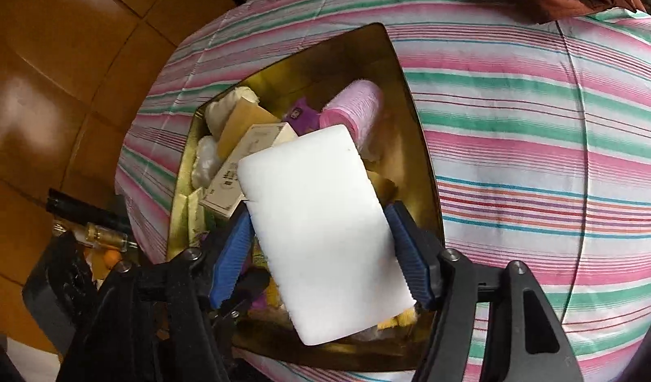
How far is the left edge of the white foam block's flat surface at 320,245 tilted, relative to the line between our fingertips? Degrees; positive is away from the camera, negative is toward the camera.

-2

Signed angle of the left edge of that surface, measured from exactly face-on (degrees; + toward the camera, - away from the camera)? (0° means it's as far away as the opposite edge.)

2

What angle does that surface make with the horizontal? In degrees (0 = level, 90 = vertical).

31 deg

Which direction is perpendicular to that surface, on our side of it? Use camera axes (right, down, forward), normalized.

x=0.06, y=-0.13, z=-0.99

